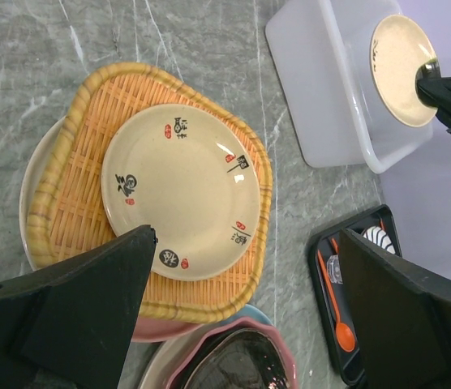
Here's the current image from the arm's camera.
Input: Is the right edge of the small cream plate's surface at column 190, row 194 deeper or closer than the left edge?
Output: Deeper.
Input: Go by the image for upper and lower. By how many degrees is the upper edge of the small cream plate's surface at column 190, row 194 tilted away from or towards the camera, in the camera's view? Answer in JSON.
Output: {"direction": "away", "degrees": 13}
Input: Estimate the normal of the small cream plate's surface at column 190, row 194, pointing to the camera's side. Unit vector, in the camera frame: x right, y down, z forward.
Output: x=0.58, y=-0.20, z=-0.79
